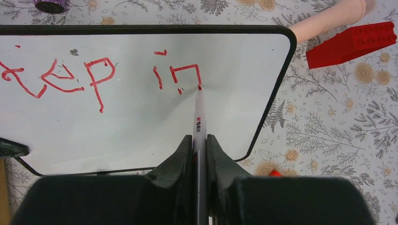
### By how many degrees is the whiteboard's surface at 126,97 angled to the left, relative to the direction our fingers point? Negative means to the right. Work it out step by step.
Normal (right, down, forward): (0.13, 0.71, -0.69)
Fingers: (0.01, -0.76, 0.65)
Result: -8

